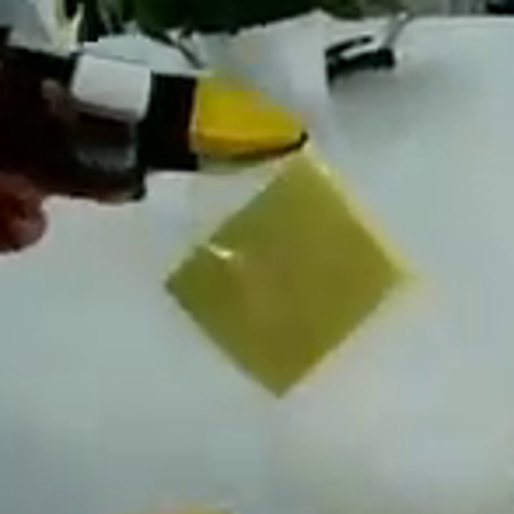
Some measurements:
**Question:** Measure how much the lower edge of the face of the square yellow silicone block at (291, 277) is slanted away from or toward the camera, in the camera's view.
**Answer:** Toward by 6 degrees.

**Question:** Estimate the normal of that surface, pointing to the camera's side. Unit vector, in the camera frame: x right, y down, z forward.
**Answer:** (-0.16, -0.14, -0.98)

